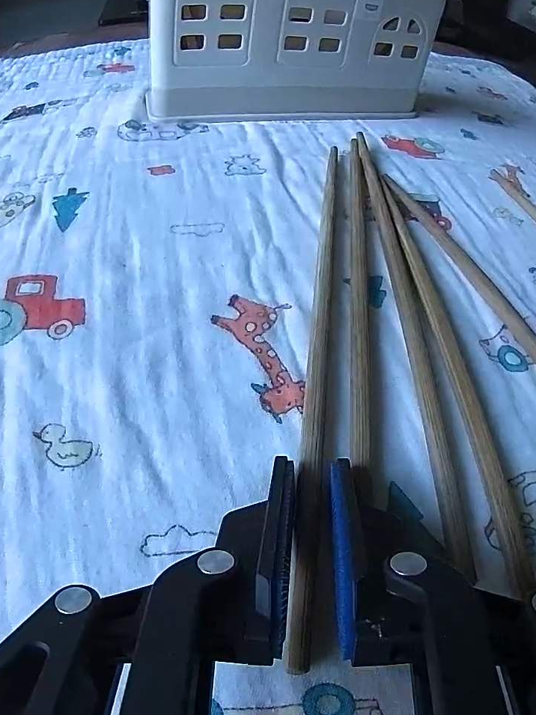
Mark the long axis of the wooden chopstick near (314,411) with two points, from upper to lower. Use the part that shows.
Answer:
(332,147) and (295,673)
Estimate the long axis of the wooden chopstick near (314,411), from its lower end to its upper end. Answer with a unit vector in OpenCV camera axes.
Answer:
[0.12, -0.80, 0.59]
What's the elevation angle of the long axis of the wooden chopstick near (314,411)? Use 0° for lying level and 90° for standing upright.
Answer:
1 degree
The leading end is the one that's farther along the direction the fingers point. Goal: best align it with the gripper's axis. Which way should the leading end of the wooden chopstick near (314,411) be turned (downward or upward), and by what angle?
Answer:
Turn it 38 degrees down
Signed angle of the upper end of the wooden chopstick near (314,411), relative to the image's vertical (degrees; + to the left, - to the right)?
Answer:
-4
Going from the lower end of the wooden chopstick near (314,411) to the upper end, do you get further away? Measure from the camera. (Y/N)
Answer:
Y
